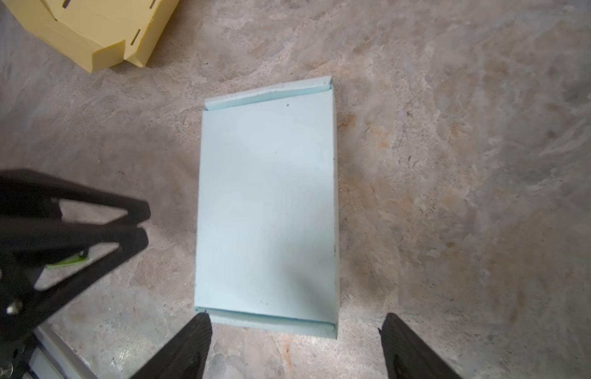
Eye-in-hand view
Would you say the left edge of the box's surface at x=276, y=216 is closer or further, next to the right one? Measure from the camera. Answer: Further.
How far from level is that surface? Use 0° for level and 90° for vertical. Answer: 1 deg.
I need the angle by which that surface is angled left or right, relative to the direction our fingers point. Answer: 19 deg left.
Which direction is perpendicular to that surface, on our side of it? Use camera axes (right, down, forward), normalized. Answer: [-0.25, -0.15, -0.96]
